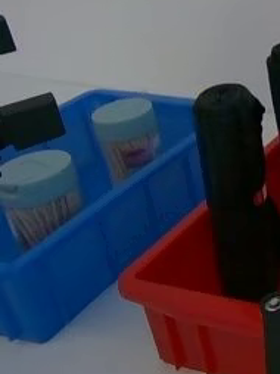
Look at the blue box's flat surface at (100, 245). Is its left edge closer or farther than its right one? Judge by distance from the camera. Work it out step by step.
Normal (right, down, forward): (0.75, 0.24, -0.62)
Result: closer
